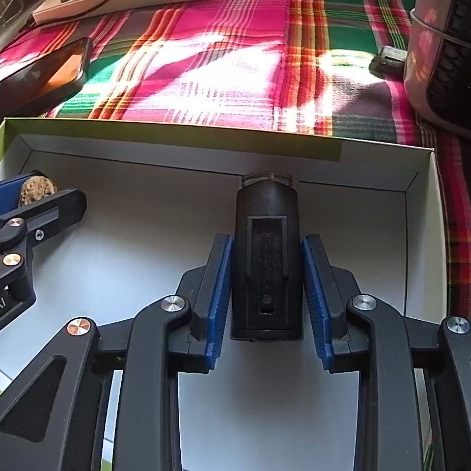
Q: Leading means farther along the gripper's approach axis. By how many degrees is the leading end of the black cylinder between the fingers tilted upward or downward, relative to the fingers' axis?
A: up by 46°
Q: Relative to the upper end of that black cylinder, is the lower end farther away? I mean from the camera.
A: nope
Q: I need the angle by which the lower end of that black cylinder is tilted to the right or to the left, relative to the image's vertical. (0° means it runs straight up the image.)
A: left by 1°
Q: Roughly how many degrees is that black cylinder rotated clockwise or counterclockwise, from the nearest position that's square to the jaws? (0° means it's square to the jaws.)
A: CW by 1°
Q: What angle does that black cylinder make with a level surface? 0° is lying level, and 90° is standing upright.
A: 4°
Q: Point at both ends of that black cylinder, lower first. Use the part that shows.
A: (266, 341) and (268, 172)
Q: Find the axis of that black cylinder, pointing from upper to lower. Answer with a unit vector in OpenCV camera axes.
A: (-0.05, 0.96, -0.28)
